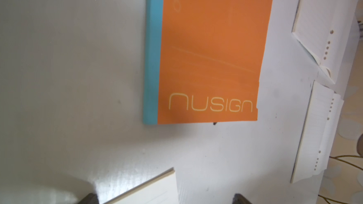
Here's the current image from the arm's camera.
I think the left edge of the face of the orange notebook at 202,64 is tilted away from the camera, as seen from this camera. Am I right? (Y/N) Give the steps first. Normal (right, down, forward): [0.59, 0.02, -0.80]
Result: N
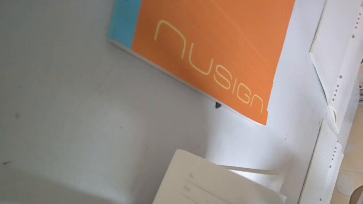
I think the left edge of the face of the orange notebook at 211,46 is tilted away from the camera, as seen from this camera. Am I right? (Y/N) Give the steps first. Normal (right, down, forward): [0.54, -0.03, -0.84]
Result: N
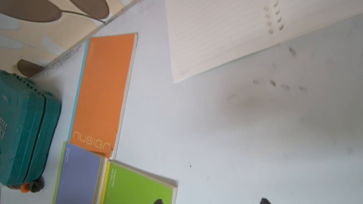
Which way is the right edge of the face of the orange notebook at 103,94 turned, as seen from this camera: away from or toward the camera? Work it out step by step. Normal (right, down, forward): [-0.52, -0.25, -0.82]
Result: Toward the camera.
